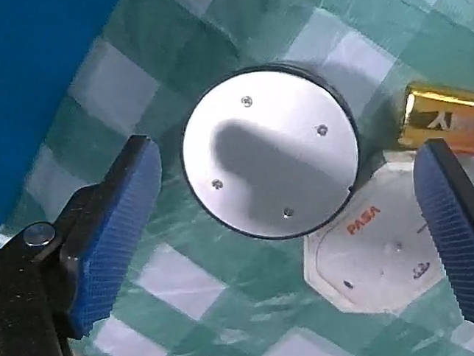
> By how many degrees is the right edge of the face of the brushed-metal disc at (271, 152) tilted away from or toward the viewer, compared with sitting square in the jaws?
toward by 5°
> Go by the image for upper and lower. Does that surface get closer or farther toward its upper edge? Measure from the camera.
closer
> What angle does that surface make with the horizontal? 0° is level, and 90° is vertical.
1°
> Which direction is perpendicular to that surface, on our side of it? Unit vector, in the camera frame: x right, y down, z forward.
(-0.20, 0.34, -0.92)
